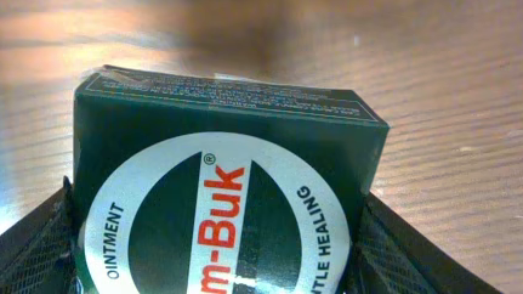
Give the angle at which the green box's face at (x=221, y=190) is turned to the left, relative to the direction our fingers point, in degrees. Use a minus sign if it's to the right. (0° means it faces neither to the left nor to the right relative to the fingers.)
1

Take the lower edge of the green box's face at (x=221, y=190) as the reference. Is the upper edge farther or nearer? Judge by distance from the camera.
Nearer.

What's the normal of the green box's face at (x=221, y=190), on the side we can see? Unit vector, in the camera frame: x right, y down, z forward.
[0.08, 0.36, -0.93]

